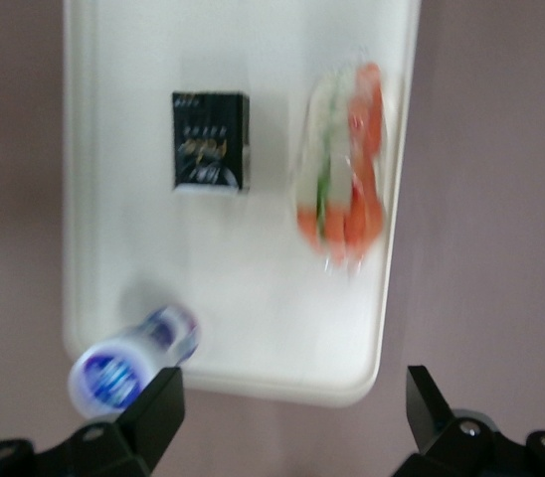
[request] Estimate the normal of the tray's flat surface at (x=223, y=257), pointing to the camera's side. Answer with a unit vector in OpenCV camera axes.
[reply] (-0.20, 0.13, -0.97)
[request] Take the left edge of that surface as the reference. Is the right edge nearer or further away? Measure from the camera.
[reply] Nearer.
